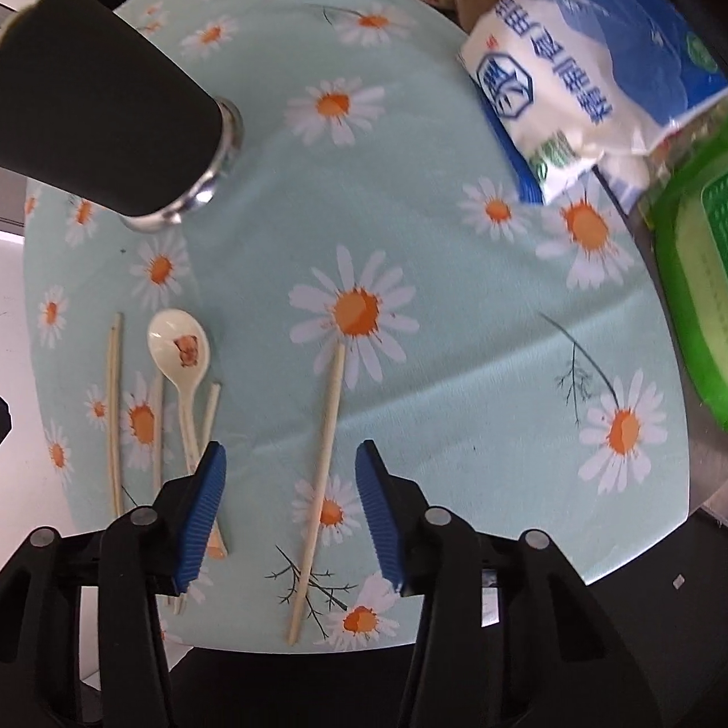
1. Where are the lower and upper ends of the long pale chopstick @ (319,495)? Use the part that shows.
(290,645) and (340,340)
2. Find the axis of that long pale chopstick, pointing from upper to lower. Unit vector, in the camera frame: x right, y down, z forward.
(-0.12, 0.99, 0.00)
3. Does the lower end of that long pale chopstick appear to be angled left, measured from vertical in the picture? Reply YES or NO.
YES
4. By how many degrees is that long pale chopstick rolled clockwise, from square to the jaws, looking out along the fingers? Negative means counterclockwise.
7
